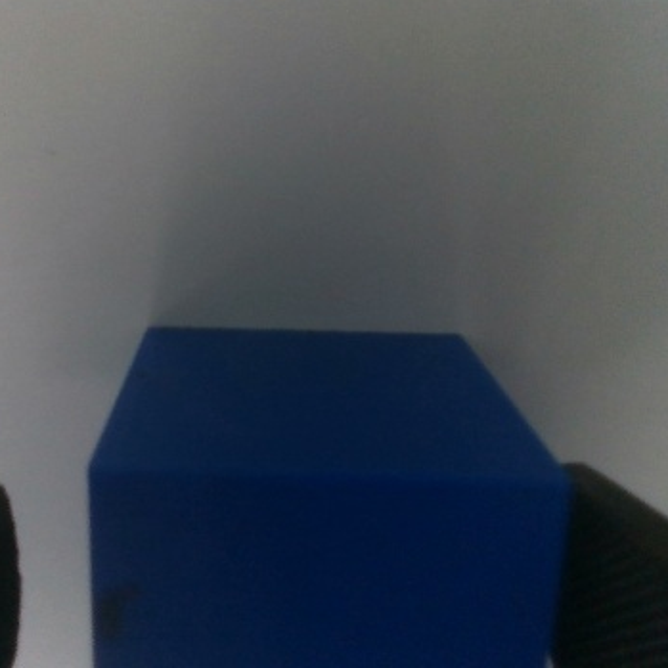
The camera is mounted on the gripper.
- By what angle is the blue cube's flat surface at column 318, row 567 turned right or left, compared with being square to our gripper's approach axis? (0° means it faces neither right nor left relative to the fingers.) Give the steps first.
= Normal (right, down, forward): [0.09, 0.20, -0.98]
Fingers: [-0.09, -0.37, 0.93]
Result: 0°
